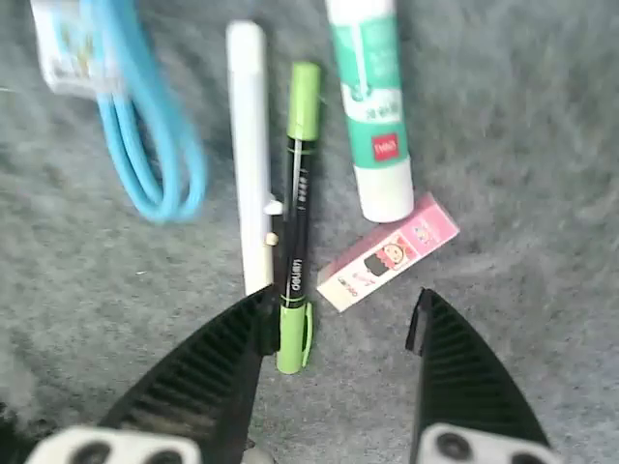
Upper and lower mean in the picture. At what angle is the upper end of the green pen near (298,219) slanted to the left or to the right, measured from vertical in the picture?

to the right by 3 degrees

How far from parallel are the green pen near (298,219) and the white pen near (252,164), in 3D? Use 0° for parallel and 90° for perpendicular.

5 degrees

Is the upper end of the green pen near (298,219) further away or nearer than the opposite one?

nearer

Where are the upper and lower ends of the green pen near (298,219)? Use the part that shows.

(305,61) and (290,373)

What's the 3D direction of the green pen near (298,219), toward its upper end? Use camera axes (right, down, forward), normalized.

x=0.06, y=-0.89, z=-0.44

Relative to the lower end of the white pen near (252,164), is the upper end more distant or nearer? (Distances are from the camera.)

nearer

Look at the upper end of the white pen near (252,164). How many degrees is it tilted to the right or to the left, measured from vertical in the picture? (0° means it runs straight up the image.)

to the left by 5 degrees

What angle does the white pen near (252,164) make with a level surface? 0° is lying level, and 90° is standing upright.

2 degrees

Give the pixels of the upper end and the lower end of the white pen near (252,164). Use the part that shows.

(240,20) and (263,293)

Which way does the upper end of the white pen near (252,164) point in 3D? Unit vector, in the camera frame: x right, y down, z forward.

x=-0.02, y=-0.90, z=-0.43

